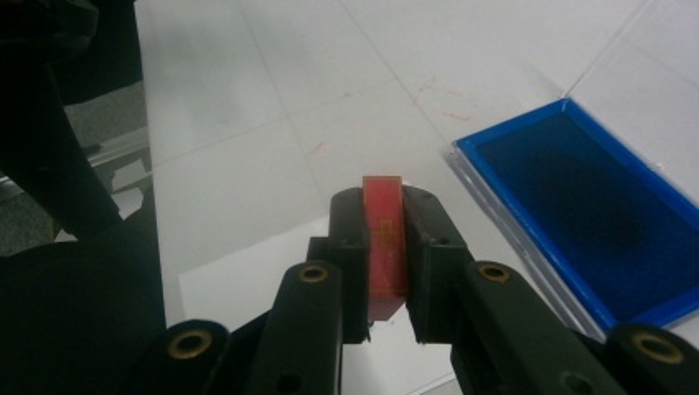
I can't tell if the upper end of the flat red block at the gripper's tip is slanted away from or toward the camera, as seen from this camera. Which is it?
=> away from the camera
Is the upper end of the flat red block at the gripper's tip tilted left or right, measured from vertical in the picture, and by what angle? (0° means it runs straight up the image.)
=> 3 degrees left
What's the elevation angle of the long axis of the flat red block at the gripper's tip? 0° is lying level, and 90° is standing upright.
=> 4 degrees
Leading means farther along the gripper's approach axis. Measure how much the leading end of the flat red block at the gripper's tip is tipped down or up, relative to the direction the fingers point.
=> 44 degrees up
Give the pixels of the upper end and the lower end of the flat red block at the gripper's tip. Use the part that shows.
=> (382, 176) and (390, 320)
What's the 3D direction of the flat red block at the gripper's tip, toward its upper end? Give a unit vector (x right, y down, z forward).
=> x=0.00, y=-0.88, z=0.47
